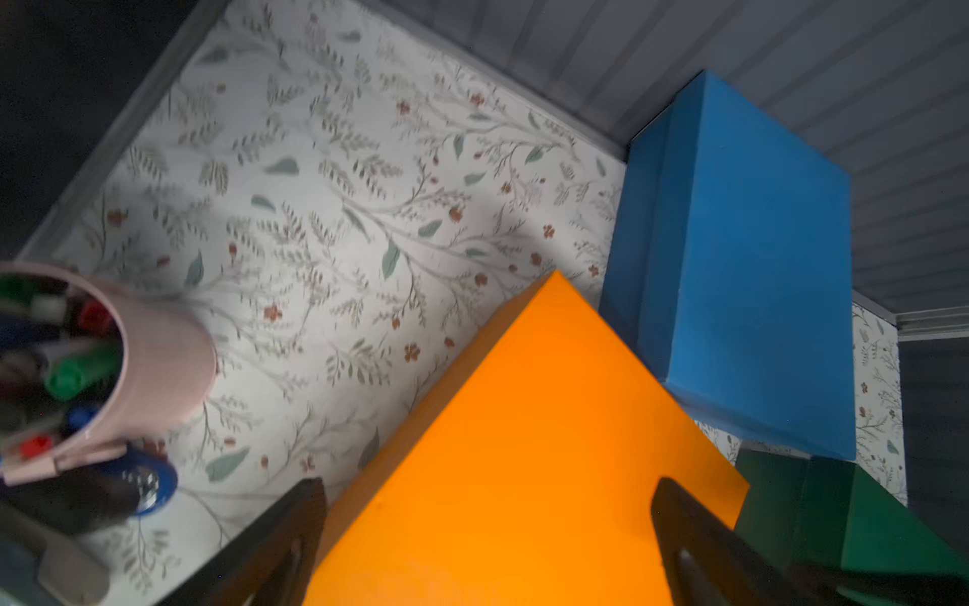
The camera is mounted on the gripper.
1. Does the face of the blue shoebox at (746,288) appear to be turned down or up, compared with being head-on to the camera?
Up.
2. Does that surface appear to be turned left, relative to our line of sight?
Nope.
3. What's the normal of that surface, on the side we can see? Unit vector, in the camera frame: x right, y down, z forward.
x=0.33, y=-0.19, z=-0.93
